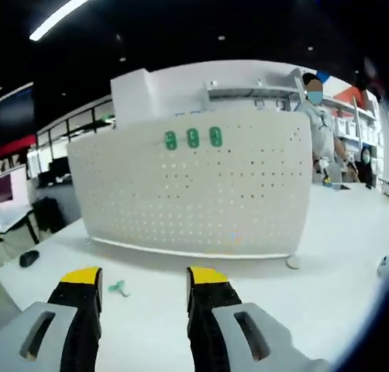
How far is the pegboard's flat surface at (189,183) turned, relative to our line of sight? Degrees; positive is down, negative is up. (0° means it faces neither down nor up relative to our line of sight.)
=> 15
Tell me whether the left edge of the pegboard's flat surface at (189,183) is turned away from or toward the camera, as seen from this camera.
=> Away from the camera
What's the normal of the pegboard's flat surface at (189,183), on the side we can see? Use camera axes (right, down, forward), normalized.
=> (-0.15, 0.27, -0.95)
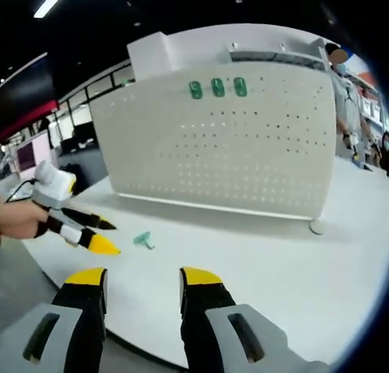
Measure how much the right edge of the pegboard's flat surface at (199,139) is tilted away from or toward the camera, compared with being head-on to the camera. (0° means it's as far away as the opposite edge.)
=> Toward the camera by 15°
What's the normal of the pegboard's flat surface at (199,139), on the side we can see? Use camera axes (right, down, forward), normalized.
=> (-0.30, 0.45, -0.84)
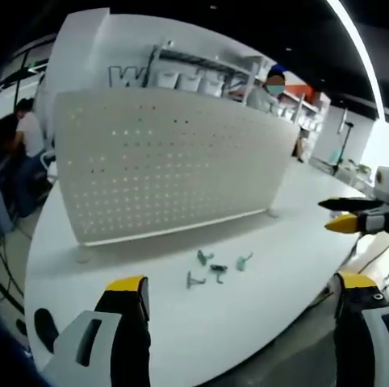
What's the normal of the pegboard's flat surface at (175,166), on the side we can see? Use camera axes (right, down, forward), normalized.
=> (0.40, 0.49, -0.77)
